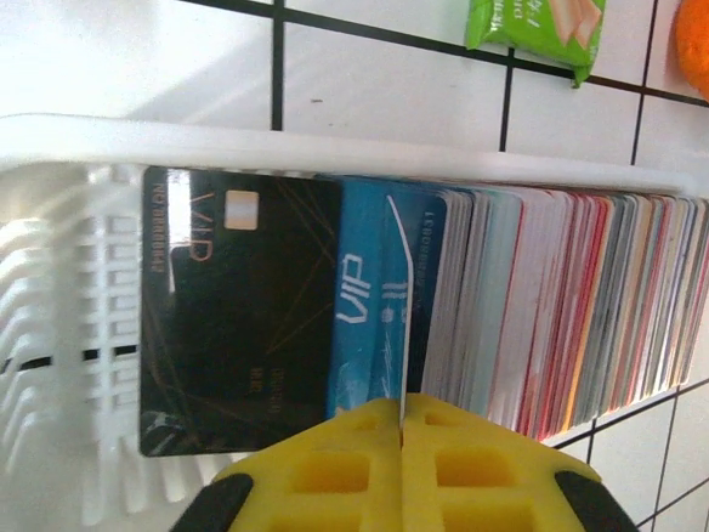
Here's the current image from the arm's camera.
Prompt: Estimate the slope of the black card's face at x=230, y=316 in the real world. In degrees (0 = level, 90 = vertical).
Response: 20 deg

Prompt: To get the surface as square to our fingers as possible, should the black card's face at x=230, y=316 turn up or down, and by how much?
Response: turn it 16 deg down

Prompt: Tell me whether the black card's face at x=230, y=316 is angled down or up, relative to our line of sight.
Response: down

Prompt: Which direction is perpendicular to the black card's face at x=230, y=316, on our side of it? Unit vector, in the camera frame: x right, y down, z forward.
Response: (0.15, 0.21, -0.97)

